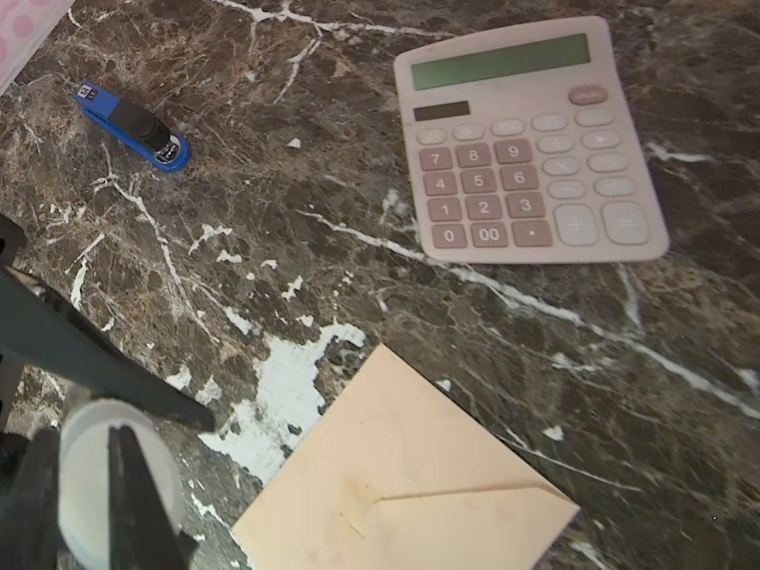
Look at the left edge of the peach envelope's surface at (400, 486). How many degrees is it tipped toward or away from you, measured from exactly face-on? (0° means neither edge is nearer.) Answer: away from me by 6 deg
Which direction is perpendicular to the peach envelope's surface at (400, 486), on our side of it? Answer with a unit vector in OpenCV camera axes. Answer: (-0.10, -0.24, -0.97)
